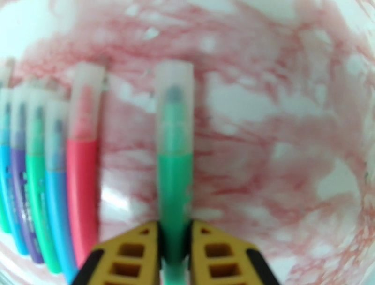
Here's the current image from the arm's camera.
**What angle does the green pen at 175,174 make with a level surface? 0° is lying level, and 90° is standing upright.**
4 deg

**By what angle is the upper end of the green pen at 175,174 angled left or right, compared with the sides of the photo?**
right by 1 deg

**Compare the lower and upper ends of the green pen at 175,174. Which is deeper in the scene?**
lower

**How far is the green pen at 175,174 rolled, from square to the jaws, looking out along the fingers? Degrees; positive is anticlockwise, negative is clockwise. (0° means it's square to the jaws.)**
-1

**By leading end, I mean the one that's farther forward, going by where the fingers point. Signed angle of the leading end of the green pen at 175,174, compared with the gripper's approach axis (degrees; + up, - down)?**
65

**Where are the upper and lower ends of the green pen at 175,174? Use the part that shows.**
176,60 and 174,284

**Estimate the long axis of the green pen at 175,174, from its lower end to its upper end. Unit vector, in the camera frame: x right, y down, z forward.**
x=0.01, y=-1.00, z=-0.07

